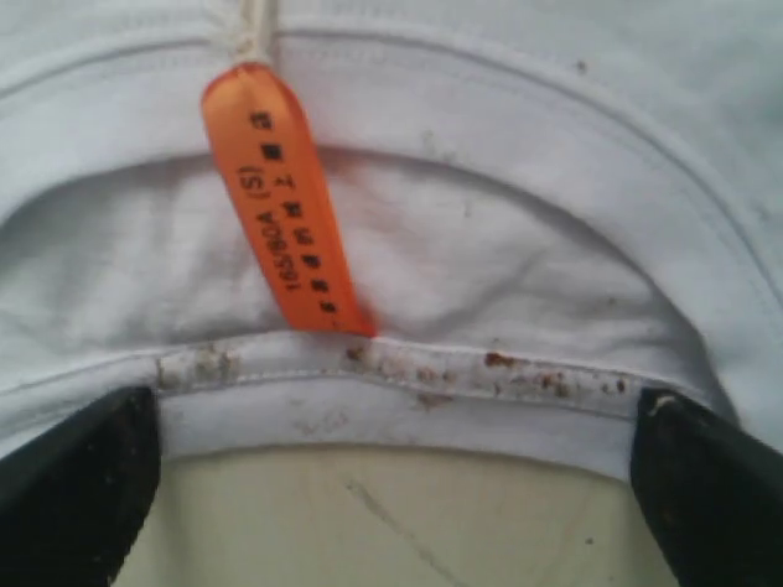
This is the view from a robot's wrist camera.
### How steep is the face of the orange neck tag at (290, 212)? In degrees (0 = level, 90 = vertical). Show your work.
Normal (right, down, forward): (-0.03, 0.53, -0.85)
Up: (-0.03, 0.36, -0.93)
Result: 11 degrees

